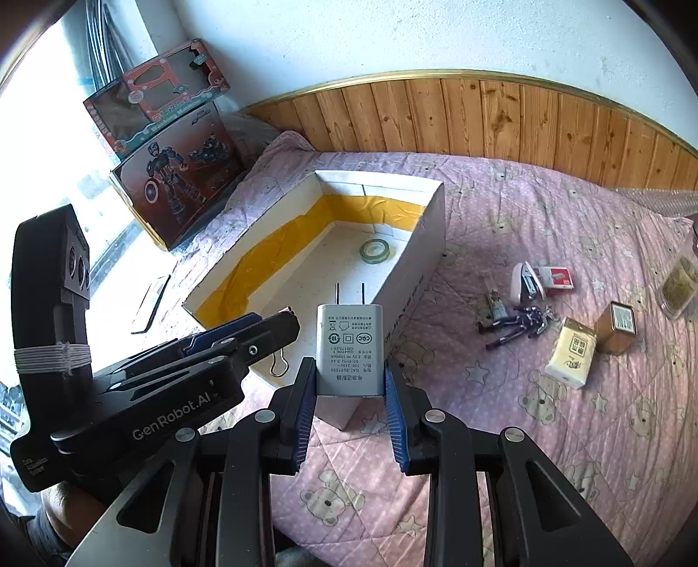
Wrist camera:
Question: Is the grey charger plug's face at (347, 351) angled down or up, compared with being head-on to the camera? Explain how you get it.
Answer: Normal (right, down, forward): x=-0.02, y=-0.41, z=-0.91
Result: Up

